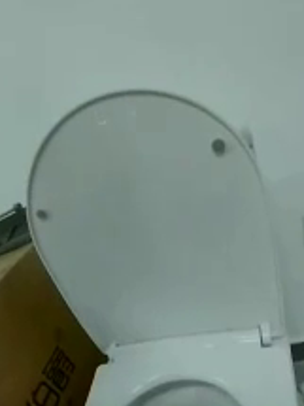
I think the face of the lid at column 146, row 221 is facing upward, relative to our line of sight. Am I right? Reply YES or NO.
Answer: NO
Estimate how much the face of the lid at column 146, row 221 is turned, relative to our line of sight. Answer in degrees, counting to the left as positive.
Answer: 15
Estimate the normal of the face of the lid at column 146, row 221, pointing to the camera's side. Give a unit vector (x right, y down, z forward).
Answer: [-0.23, 0.26, -0.94]
